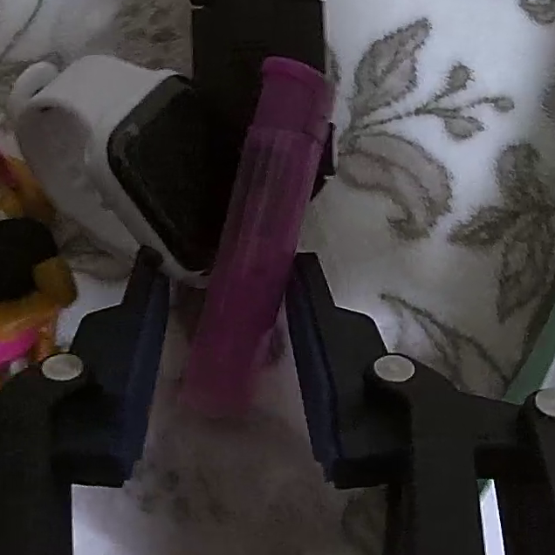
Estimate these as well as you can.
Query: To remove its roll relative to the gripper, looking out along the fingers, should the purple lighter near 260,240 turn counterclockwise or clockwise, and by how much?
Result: turn it counterclockwise by 15°
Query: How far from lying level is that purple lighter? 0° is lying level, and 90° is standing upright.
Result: 14°
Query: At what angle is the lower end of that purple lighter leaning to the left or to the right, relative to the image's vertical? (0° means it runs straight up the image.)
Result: to the left by 15°
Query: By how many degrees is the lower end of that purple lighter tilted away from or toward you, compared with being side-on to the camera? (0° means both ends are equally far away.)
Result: away from me by 9°
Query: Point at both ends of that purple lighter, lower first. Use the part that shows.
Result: 209,415 and 305,63
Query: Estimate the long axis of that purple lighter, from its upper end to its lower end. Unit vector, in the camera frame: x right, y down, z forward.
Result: x=-0.26, y=0.95, z=0.19
